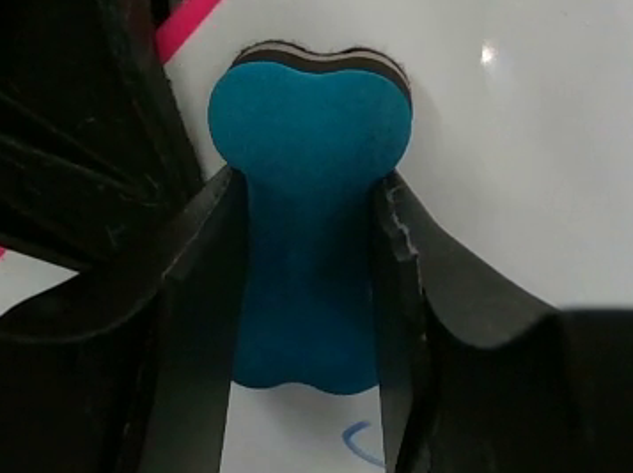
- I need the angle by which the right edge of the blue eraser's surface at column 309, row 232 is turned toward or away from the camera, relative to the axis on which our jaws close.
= Toward by 3 degrees.
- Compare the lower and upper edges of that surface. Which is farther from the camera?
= Lower.
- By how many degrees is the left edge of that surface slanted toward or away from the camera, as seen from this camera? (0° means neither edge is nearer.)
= Away by 7 degrees.
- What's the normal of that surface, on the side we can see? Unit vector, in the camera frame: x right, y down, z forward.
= x=-0.09, y=0.43, z=-0.90
